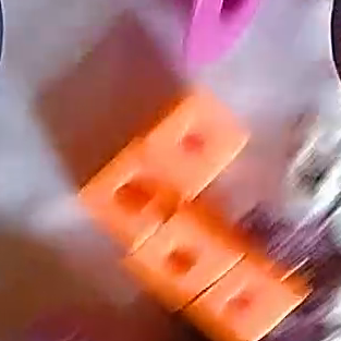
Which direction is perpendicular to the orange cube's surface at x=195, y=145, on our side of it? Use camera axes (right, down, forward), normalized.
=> (0.24, 0.04, -0.97)
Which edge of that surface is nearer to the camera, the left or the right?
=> left
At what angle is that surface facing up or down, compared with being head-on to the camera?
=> 0°
